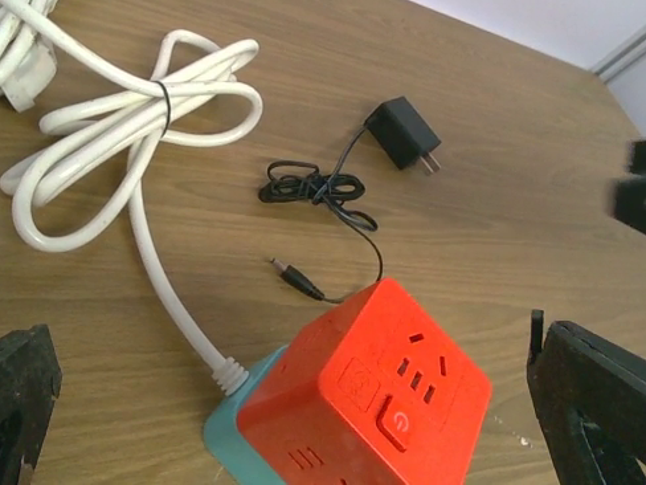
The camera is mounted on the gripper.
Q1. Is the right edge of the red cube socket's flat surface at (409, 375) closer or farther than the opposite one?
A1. Farther

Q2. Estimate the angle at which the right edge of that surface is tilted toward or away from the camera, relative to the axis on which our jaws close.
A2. Away from the camera by 29 deg

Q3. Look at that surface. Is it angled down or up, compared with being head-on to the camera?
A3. Up

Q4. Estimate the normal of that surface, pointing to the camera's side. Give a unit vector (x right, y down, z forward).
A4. x=0.52, y=-0.46, z=-0.72

